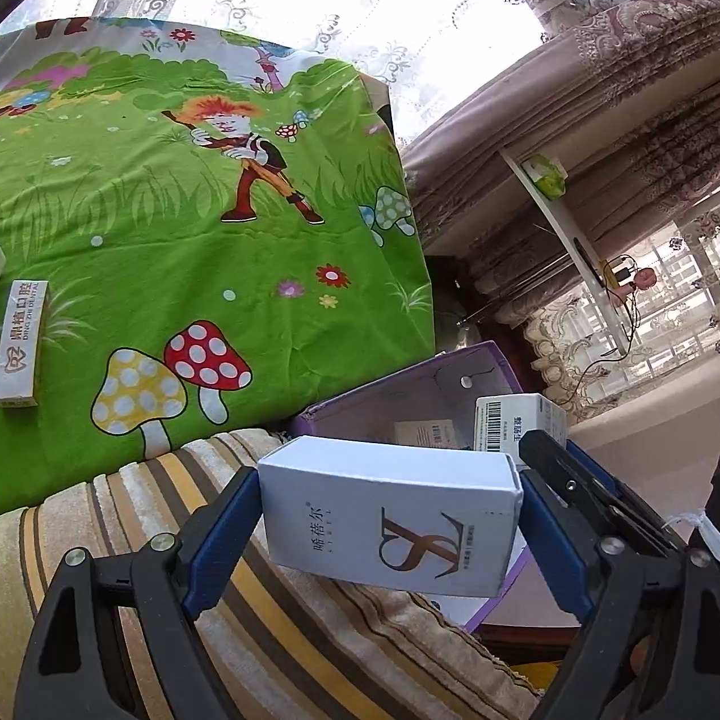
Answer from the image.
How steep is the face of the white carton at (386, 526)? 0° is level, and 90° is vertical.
58°
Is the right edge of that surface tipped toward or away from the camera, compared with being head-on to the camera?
Toward the camera
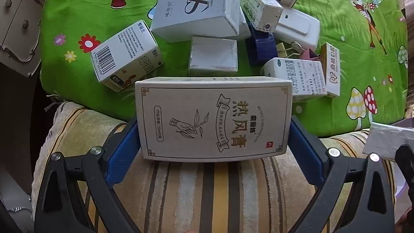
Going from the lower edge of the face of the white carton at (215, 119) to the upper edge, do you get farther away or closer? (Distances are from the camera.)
Closer
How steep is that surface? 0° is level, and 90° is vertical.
20°
